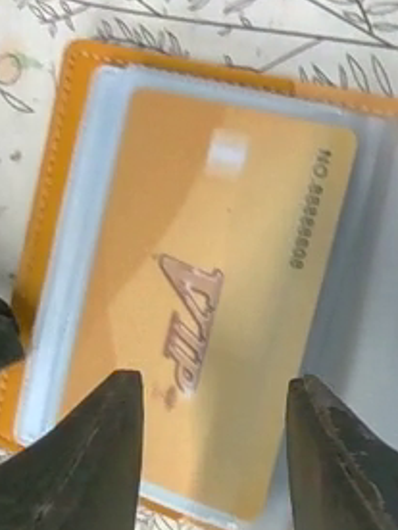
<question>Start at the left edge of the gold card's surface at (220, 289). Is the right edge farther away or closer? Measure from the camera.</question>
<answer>Closer.</answer>
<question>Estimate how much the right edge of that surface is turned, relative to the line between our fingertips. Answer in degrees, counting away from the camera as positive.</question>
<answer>-24</answer>
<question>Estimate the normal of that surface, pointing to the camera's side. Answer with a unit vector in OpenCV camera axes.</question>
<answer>(-0.43, 0.01, -0.90)</answer>
